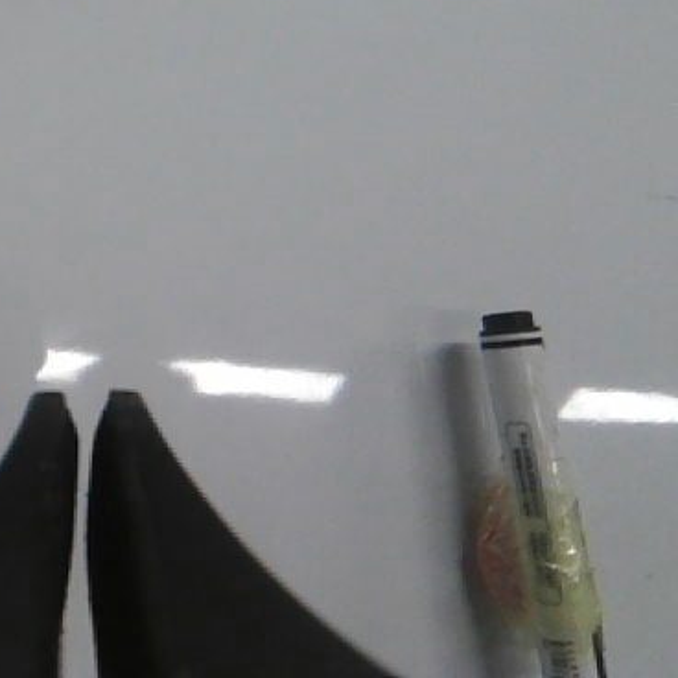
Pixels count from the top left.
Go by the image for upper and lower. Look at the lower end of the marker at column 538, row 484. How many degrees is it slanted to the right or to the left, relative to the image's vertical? 12 deg right
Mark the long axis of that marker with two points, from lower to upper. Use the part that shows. column 578, row 677 and column 501, row 313
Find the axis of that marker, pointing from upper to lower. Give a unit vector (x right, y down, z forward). (0.14, 0.99, -0.07)
